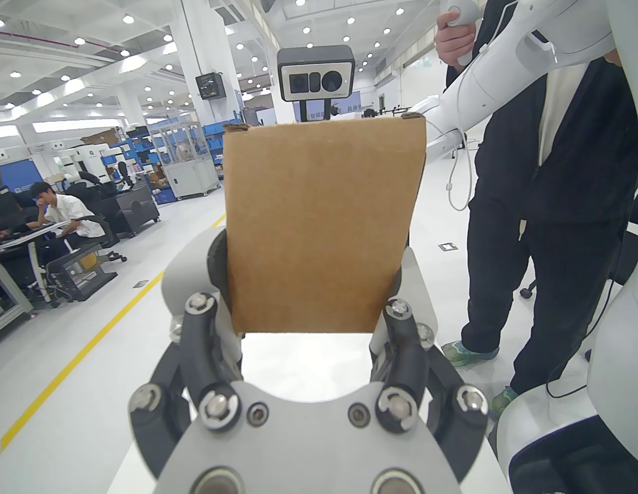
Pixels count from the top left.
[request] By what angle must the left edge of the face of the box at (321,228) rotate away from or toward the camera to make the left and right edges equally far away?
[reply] Turn it 2° away from the camera.
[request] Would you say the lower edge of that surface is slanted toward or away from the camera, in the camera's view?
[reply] Away from the camera.
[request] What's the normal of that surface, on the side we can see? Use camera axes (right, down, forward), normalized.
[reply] [0.03, 0.28, -0.96]
